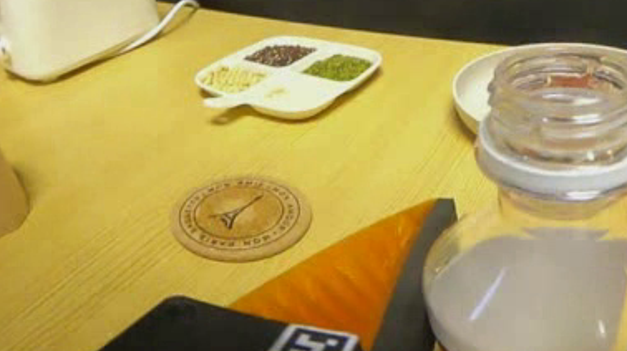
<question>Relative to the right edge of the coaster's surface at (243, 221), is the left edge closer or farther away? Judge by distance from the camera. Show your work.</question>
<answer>Normal (right, down, forward): (-0.14, -0.80, -0.58)
Result: Farther away</answer>
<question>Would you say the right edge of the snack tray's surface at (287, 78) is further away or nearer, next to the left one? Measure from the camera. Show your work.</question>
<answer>Normal (right, down, forward): (-0.13, -0.79, -0.60)
Result: Nearer</answer>
